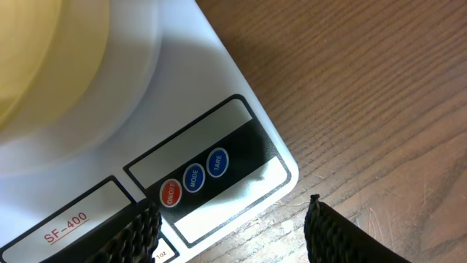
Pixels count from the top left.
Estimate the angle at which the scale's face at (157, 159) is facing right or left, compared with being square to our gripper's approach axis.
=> 8° right
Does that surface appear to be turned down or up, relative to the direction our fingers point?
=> Up
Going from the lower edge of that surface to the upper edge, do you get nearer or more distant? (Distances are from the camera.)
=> Nearer
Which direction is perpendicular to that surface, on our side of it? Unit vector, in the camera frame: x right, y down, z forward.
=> [0.13, 0.14, -0.98]
